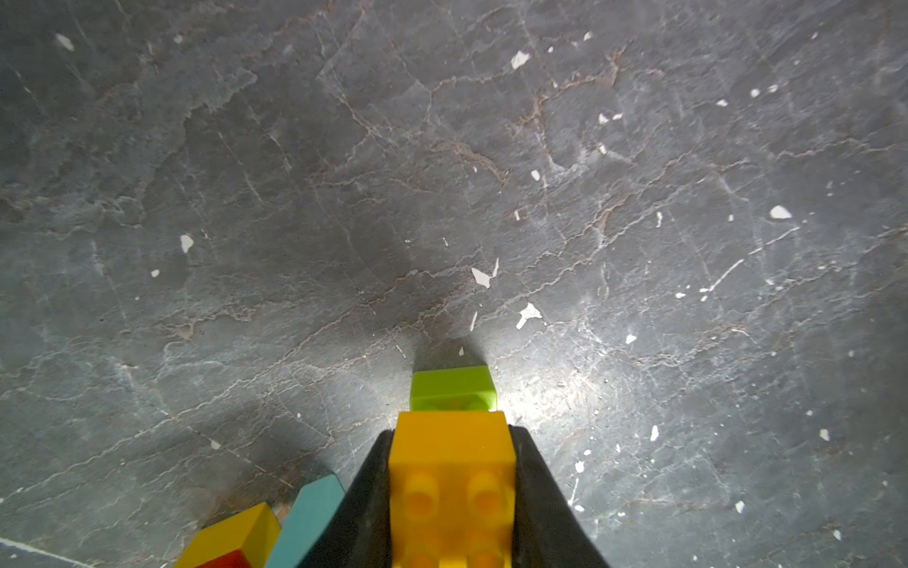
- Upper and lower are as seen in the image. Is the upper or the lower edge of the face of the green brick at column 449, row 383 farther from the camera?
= The upper edge.
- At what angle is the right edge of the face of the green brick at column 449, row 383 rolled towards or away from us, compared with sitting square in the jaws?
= Towards us by 4°.
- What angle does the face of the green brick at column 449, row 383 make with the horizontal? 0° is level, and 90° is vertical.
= 87°.
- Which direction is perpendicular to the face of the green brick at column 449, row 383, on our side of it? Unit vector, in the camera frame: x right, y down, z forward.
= x=-0.07, y=-0.96, z=-0.26
